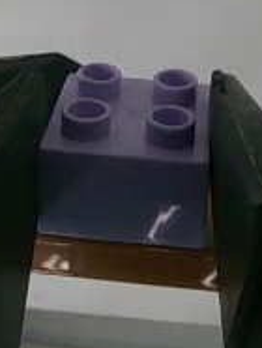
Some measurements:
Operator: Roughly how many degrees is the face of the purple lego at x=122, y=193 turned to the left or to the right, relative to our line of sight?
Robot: 10° to the left
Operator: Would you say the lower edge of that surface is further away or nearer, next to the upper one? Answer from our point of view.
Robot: further away
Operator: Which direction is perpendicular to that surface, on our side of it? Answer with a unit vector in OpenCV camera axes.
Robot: x=-0.13, y=0.56, z=-0.82
